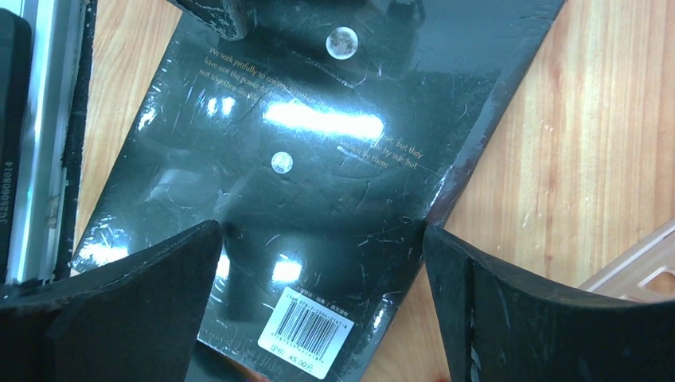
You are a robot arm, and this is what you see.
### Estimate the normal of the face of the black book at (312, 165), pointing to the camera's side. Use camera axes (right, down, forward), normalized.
(-0.06, 0.04, -1.00)

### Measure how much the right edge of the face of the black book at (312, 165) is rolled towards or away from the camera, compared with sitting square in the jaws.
3° towards.

